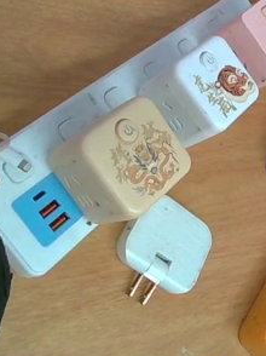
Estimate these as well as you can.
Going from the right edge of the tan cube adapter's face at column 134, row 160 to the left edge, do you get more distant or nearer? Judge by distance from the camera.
nearer

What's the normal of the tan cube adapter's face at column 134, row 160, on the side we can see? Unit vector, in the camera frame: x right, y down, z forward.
(0.44, -0.14, -0.89)

